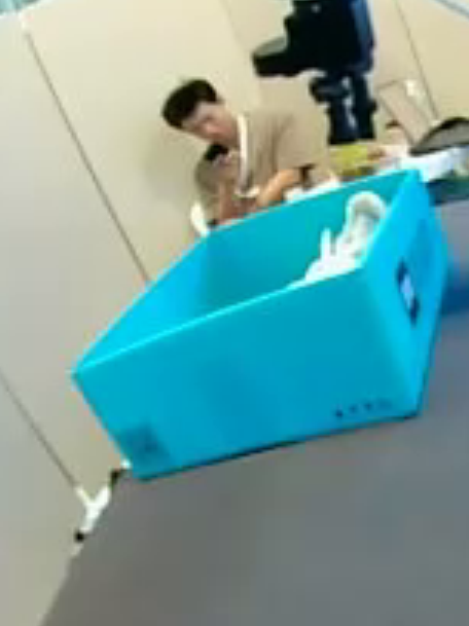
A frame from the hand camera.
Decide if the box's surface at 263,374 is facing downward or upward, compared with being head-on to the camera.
Down
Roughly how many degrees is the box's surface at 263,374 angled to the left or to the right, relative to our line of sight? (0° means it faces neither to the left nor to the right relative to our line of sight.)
Left by 18 degrees
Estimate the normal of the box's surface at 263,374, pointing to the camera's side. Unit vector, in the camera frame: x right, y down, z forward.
[-0.30, 0.46, -0.84]
